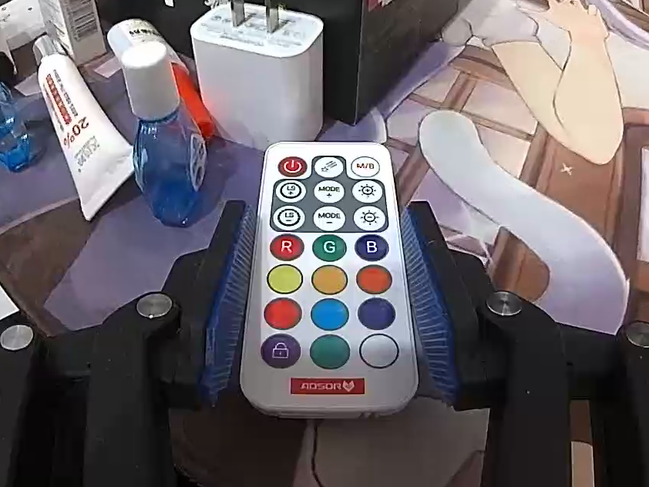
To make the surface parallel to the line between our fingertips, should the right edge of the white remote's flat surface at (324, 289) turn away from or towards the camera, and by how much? 0 degrees.
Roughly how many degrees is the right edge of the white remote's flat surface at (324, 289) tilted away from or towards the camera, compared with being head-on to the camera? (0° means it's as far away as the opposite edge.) 0 degrees.
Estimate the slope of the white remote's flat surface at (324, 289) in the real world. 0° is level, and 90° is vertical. 1 degree.
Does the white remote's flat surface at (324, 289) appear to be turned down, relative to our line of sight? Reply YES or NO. NO
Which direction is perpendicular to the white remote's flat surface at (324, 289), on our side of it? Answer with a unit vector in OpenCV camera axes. (0.00, -0.55, -0.84)
